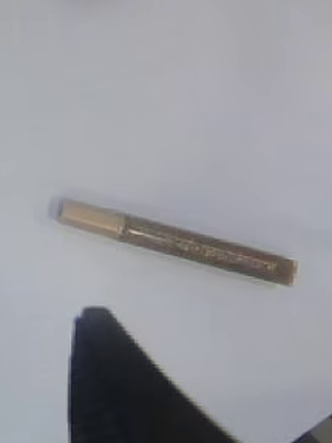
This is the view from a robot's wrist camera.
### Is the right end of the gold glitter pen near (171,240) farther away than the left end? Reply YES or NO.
YES

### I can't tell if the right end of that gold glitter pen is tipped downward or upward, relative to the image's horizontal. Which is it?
Downward

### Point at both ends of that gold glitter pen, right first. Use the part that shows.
(295,274) and (57,210)

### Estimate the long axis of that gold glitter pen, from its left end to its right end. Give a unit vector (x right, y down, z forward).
x=0.90, y=0.24, z=0.35

